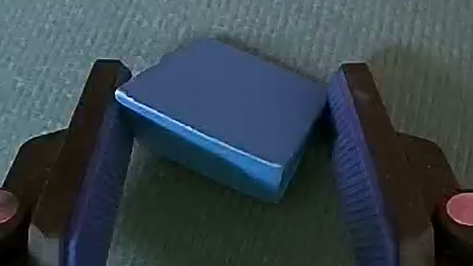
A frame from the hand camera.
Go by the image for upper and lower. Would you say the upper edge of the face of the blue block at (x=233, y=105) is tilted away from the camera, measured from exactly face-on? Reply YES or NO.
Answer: YES
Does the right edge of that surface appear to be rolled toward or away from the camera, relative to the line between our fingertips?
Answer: Away
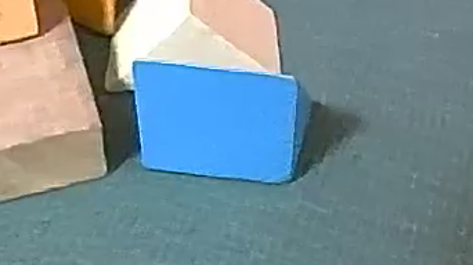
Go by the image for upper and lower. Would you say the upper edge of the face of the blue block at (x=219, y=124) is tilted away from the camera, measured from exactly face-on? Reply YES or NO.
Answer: NO
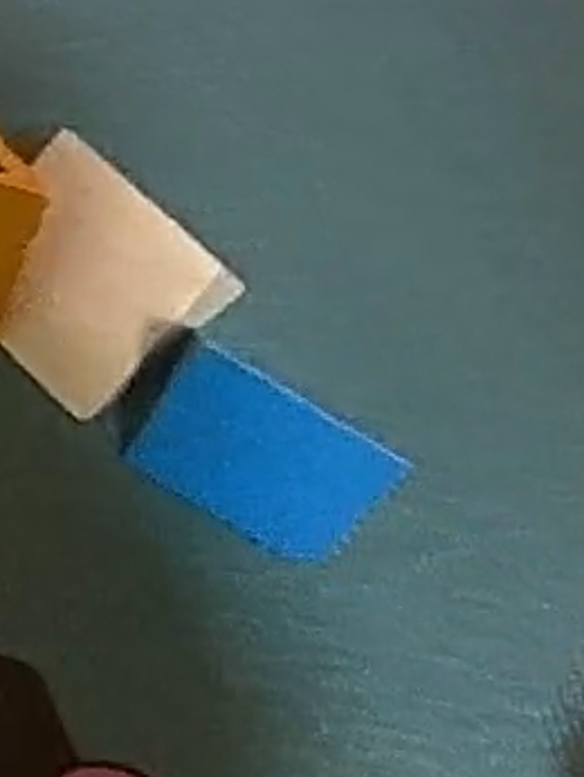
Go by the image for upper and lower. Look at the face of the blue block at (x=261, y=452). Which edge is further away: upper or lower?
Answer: Lower
